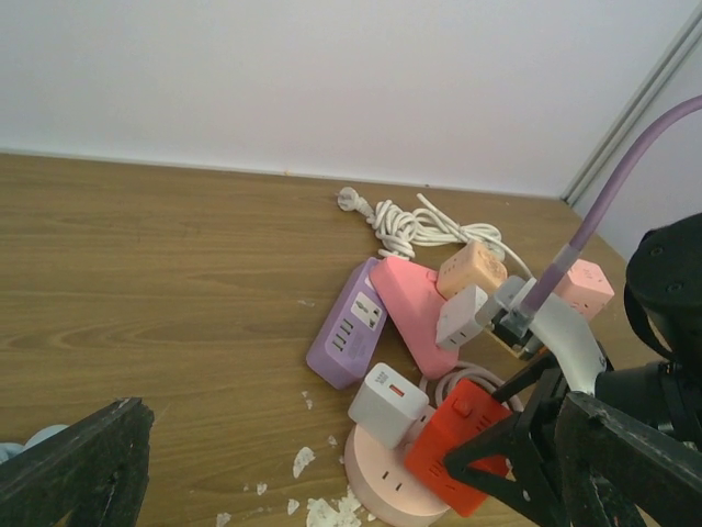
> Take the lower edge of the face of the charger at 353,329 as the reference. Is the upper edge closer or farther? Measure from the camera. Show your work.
Normal (right, down, forward): (0.55, -0.56, -0.62)
Result: farther
